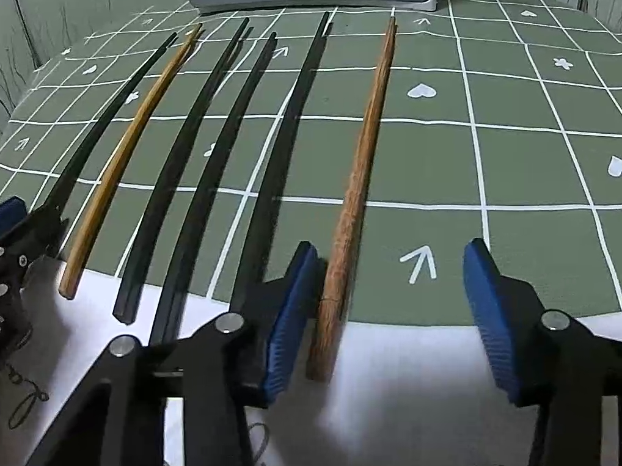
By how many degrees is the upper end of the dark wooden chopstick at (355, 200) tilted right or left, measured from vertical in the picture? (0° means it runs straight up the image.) 12° right
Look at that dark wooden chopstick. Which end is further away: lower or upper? Upper
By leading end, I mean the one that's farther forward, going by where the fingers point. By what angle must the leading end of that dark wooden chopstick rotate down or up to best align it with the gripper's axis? Turn it 31° down
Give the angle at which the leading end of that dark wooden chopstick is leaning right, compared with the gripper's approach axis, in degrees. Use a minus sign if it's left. 7
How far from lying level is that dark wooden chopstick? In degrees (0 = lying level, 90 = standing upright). 2°
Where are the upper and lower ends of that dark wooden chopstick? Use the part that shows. (394, 18) and (320, 382)
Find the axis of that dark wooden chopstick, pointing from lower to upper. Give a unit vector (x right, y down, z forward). x=0.23, y=-0.83, z=0.52
